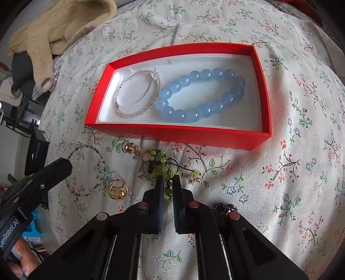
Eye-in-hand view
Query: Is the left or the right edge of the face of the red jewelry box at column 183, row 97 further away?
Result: The left edge
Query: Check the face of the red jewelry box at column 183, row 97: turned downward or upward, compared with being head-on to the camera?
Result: Upward
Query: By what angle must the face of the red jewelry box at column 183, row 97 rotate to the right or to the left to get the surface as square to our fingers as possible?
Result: Turn it 28 degrees to the right
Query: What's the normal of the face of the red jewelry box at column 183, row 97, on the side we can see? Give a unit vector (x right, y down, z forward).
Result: (-0.40, -0.23, -0.89)
